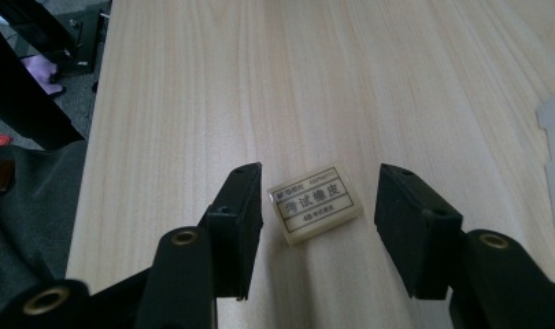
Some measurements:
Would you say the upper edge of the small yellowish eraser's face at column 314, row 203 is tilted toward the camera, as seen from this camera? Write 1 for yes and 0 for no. 0
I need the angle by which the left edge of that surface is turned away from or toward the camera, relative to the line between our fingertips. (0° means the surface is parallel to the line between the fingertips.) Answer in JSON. {"direction": "away", "degrees": 4}
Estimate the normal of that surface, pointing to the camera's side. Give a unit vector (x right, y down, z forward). (-0.10, -0.37, -0.92)
